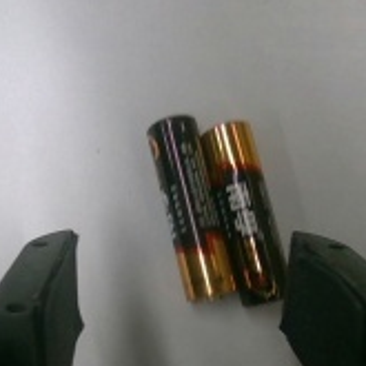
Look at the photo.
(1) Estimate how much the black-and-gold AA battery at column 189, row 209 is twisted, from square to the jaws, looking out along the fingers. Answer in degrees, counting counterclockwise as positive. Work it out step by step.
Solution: Ends: upper column 167, row 118; lower column 210, row 299
Axis, lower to upper (right, down, forward): (-0.23, -0.94, 0.25)
Fingers: (-0.08, -0.16, 0.98)
Result: 14
